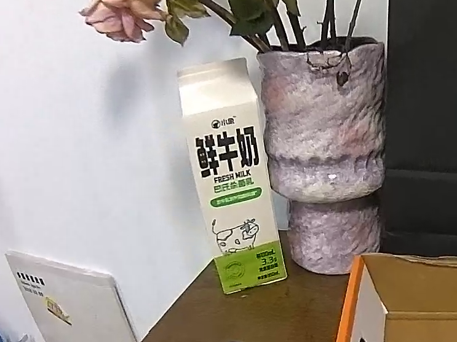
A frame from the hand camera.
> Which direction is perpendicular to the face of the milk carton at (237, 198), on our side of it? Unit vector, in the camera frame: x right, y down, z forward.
x=0.12, y=0.30, z=-0.95
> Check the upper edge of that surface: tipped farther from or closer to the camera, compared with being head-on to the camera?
closer
